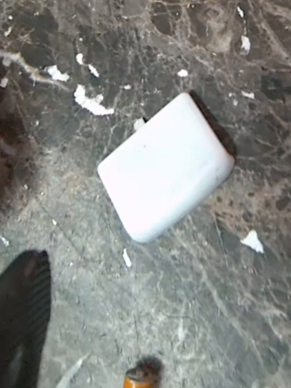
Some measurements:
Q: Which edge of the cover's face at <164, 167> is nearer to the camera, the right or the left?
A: right
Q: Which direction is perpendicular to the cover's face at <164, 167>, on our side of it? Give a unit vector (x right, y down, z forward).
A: x=-0.42, y=-0.01, z=-0.91
